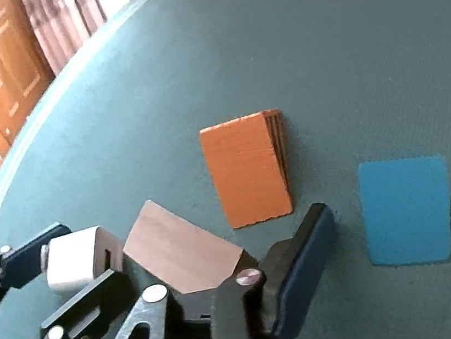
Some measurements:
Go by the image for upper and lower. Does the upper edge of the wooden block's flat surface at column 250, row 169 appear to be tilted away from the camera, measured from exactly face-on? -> No
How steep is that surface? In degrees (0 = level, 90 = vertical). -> 46°
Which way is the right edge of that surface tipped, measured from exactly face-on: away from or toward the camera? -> Toward the camera
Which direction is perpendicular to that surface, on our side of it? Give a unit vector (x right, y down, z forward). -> (-0.35, 0.24, -0.91)
